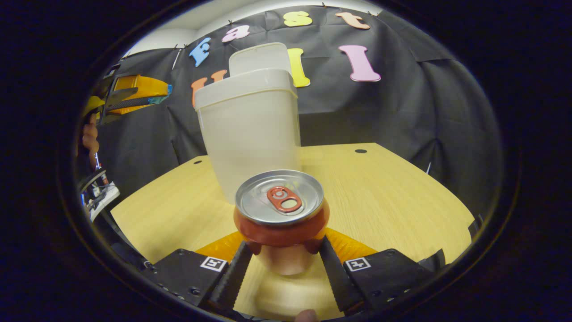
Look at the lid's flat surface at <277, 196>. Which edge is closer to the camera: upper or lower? Lower.
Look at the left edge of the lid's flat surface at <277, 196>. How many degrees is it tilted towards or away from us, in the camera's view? 7 degrees away.
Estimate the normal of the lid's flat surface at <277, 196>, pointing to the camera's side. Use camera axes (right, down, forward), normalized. (-0.06, -0.79, -0.62)
